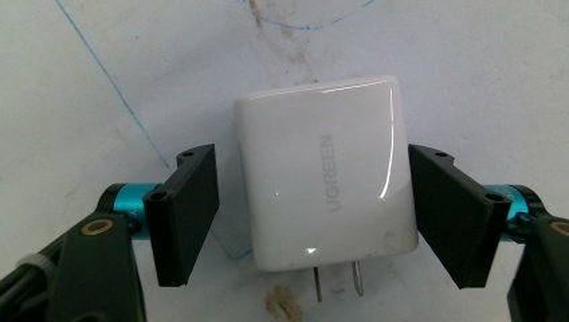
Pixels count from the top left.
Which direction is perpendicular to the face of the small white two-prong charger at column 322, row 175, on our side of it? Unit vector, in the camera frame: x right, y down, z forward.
x=-0.02, y=0.02, z=-1.00
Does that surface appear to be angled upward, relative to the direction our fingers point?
Yes
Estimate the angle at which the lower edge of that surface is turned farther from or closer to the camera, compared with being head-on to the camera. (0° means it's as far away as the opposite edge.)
Farther by 4°
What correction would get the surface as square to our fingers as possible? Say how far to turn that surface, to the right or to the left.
Turn it right by 1°
